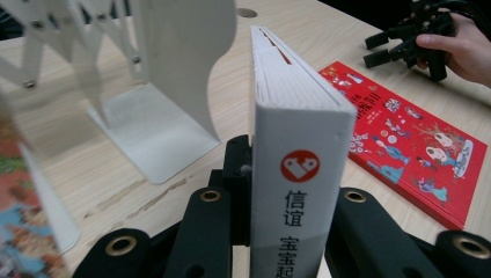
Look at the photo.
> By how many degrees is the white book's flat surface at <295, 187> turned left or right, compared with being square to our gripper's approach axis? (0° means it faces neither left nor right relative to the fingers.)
Left by 2 degrees
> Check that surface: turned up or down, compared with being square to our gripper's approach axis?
Down
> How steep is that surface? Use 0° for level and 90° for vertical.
72 degrees
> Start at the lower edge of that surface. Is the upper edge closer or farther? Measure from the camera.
Closer
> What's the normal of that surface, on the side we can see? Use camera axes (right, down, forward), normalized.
x=-0.04, y=0.48, z=-0.88
